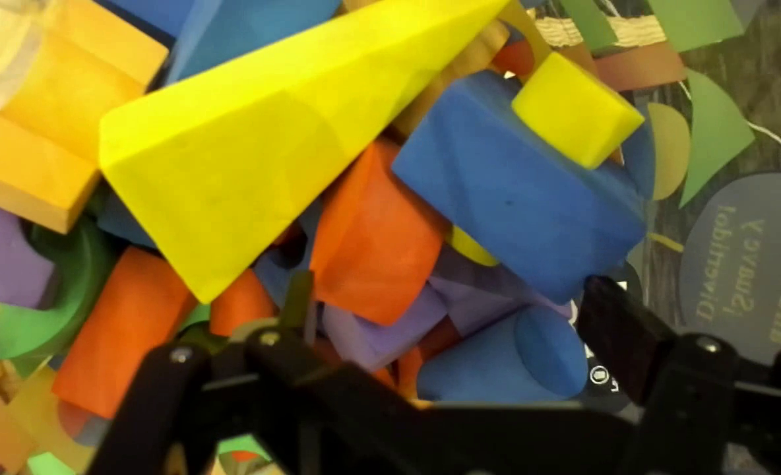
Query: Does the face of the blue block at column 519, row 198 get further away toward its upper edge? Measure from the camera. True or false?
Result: False.
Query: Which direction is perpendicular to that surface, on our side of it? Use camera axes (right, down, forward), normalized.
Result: [-0.16, 0.32, -0.93]
